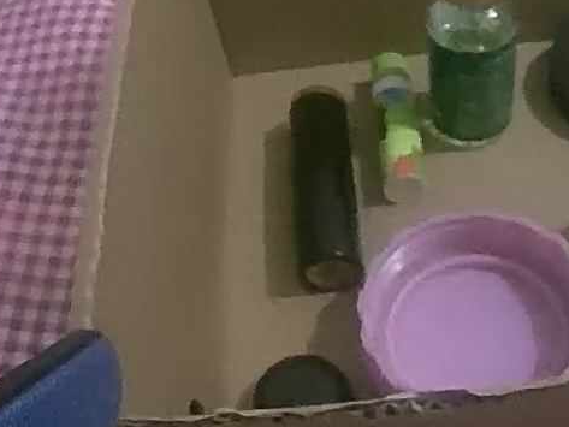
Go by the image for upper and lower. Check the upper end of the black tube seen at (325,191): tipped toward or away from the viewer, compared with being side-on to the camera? Away.
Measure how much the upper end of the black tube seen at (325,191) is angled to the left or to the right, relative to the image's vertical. Left by 2 deg.
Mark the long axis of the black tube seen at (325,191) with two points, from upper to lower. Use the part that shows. (321,88) and (329,293)
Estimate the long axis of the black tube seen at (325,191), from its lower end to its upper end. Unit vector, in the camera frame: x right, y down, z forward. [0.00, -0.79, 0.61]
